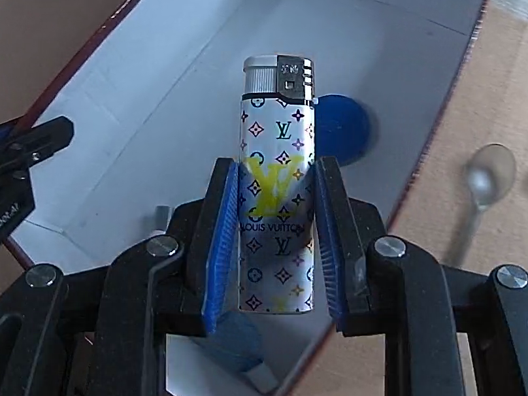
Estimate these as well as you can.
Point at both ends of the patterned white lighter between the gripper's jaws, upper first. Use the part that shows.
(x=275, y=55) and (x=278, y=313)
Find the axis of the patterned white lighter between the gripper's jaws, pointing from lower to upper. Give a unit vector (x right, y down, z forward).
x=-0.01, y=-1.00, z=-0.01
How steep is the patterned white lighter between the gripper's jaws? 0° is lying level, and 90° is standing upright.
15°
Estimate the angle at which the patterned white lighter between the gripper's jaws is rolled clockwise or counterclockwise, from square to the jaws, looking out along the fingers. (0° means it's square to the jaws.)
Counterclockwise by 1°
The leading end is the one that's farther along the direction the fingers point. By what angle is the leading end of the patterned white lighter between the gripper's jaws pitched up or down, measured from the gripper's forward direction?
Up by 57°
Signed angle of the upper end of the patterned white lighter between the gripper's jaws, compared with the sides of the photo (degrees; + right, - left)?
-1
